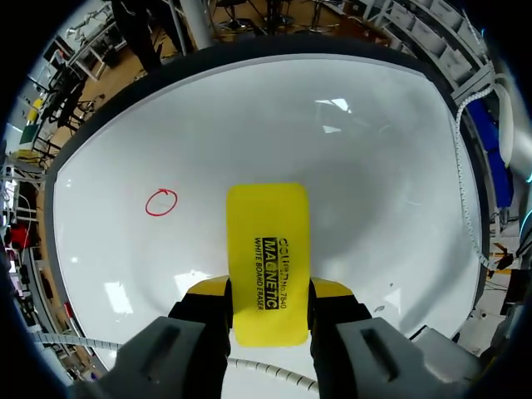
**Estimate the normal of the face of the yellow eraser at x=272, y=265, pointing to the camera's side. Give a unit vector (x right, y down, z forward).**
[-0.03, -0.14, -0.99]

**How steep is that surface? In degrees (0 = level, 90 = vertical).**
1°.

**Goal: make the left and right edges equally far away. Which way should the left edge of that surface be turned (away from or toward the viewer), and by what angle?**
0°.

